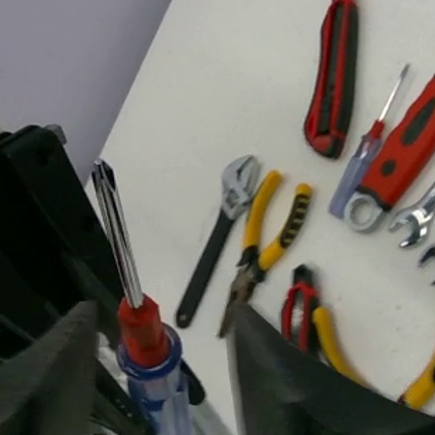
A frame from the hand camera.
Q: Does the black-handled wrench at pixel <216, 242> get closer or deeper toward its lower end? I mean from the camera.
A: deeper
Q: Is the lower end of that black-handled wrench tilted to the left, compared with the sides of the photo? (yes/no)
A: yes
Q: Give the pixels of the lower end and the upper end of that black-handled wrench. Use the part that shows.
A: <180, 327> and <252, 155>
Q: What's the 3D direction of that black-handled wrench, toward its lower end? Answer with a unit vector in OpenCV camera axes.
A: (-0.38, 0.91, 0.16)
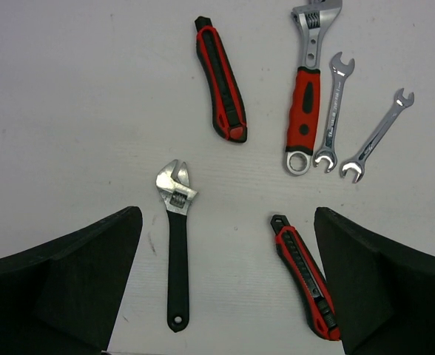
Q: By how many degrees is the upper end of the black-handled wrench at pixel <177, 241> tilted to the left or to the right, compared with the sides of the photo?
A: to the left by 1 degree
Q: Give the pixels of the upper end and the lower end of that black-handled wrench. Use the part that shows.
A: <175, 160> and <180, 331>
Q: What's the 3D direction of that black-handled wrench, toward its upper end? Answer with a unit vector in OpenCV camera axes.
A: (-0.03, -1.00, 0.08)
